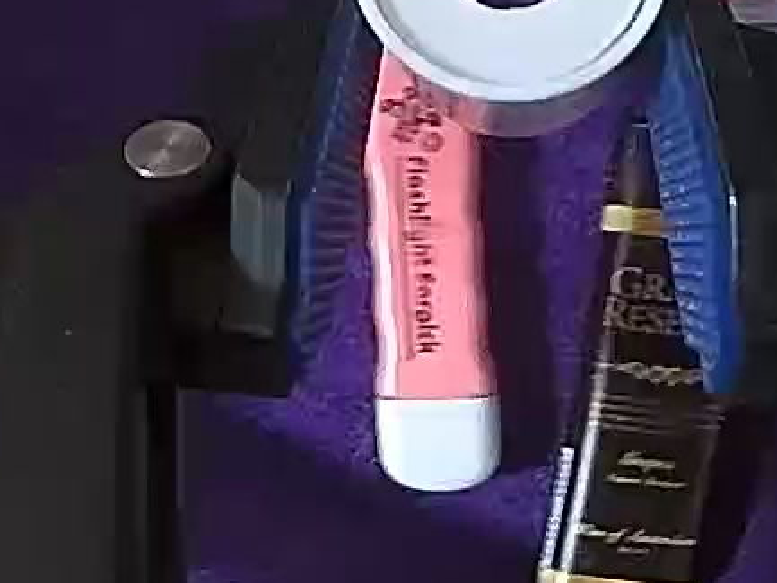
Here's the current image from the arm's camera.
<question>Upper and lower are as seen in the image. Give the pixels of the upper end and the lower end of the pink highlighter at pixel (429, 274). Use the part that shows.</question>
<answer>(416, 55) and (445, 489)</answer>
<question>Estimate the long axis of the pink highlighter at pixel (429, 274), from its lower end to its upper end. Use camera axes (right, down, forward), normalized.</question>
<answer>x=-0.04, y=-1.00, z=-0.02</answer>
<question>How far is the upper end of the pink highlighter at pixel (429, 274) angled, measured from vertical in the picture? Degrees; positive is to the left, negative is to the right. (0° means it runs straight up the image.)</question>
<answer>4</answer>
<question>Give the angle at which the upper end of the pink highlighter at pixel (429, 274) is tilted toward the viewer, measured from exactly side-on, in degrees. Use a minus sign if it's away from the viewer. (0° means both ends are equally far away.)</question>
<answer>0</answer>
